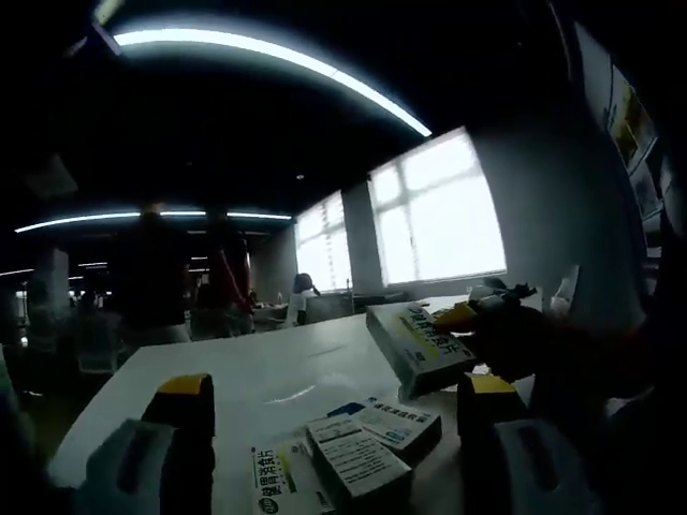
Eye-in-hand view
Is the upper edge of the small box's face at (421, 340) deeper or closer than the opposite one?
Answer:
Deeper.
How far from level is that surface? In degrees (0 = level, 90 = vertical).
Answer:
25 degrees.
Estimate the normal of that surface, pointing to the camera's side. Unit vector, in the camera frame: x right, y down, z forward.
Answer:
x=-0.02, y=-0.96, z=-0.29
